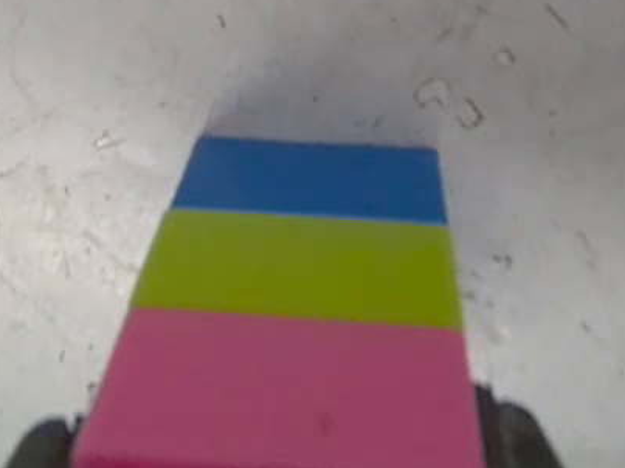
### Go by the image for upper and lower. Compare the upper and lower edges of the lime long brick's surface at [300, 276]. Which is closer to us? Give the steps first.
Normal (right, down, forward): [0.04, -0.87, -0.49]
Result: lower

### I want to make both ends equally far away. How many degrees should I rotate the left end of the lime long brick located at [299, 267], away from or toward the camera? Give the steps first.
Ends: left [138, 253]; right [462, 281]
Axis, right to left (right, down, forward): [-1.00, -0.07, 0.04]
Result: turn it 3 degrees toward the camera

